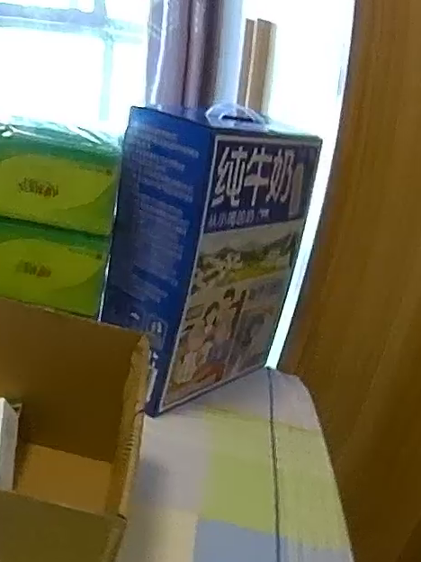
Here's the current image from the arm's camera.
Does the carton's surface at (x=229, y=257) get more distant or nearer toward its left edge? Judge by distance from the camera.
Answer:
nearer
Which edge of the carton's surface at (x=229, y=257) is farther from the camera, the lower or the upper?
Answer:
lower
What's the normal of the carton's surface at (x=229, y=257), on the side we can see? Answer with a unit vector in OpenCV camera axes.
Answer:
[0.79, 0.39, -0.47]
